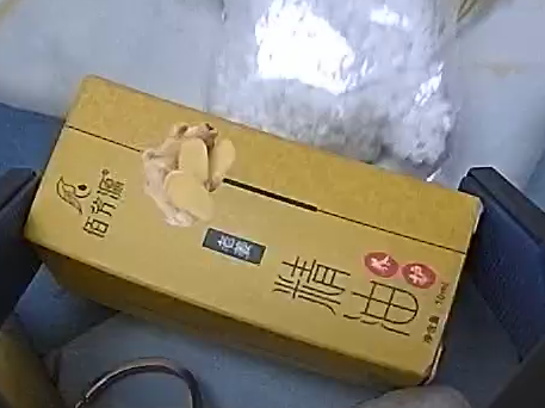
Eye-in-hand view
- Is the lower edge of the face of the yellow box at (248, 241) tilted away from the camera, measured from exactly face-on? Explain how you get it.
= Normal (right, down, forward): x=0.00, y=-0.27, z=-0.96
Result: no
